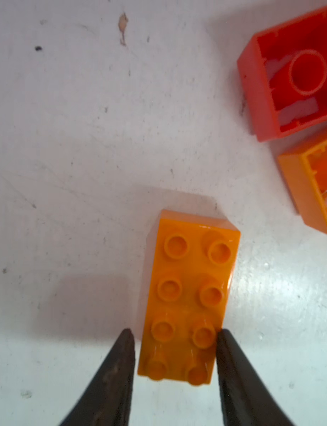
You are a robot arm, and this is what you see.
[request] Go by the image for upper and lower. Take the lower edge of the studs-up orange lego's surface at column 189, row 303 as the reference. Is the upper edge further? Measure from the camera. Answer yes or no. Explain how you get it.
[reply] Normal (right, down, forward): [-0.07, 0.15, -0.99]
Result: no
